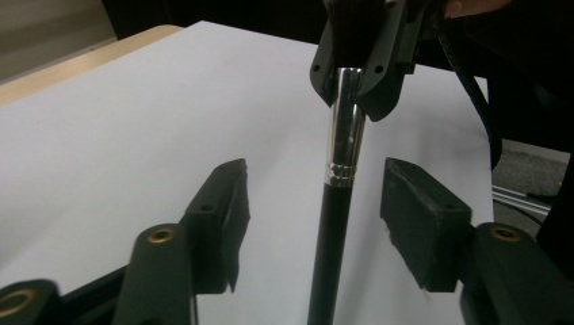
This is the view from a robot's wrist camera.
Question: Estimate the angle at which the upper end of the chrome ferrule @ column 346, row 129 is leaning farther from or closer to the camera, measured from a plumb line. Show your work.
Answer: Ends: upper column 349, row 68; lower column 342, row 187
Axis, lower to upper (right, down, forward): [0.02, -0.98, -0.21]
Up: [0.04, -0.74, -0.68]
Result: Farther from the camera by 29°

